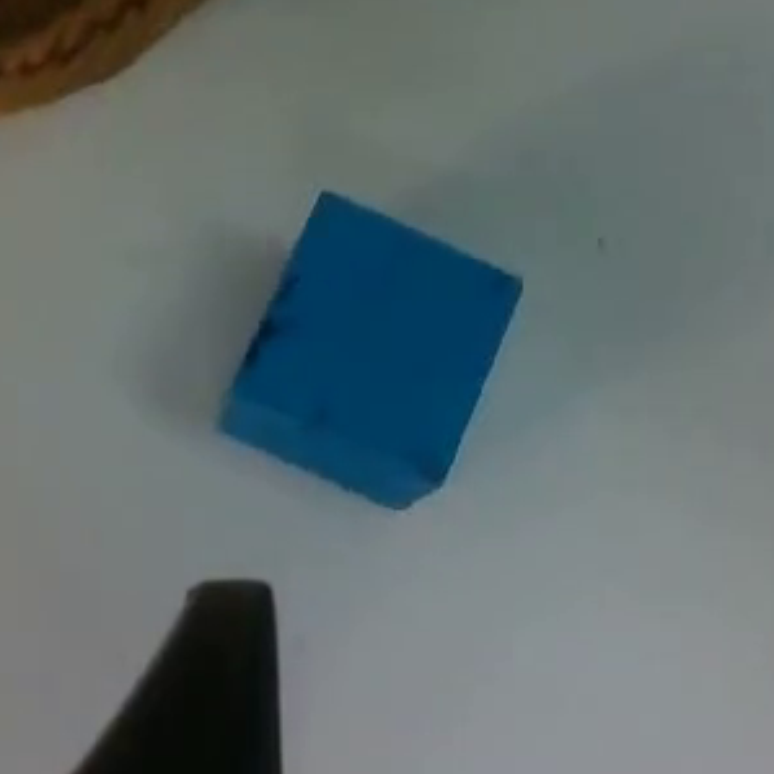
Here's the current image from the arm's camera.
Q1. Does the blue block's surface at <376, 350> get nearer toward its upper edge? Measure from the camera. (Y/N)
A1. N

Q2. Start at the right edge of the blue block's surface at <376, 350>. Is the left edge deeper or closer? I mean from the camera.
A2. closer

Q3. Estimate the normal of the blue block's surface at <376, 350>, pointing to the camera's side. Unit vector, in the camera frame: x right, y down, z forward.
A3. (0.20, -0.24, -0.95)

